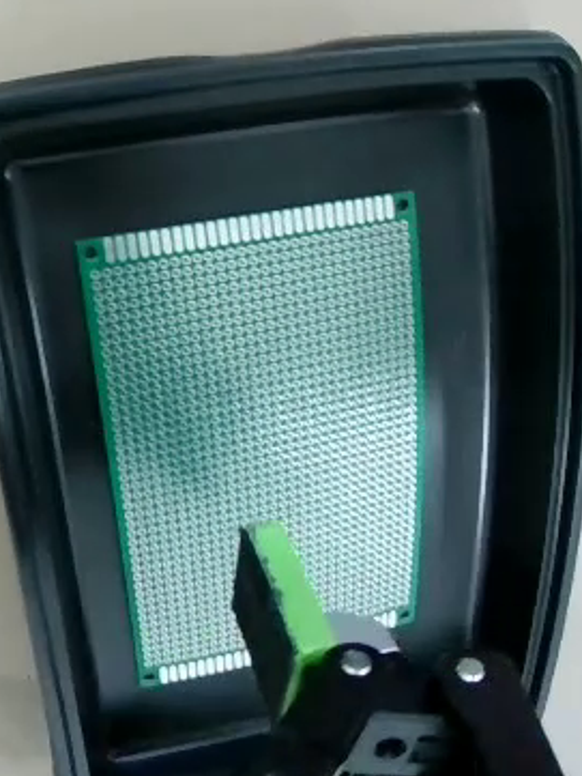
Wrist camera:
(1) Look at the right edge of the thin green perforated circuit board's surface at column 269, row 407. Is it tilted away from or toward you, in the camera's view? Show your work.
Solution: Normal (right, down, forward): (0.34, 0.31, -0.89)
Result: Away from me.
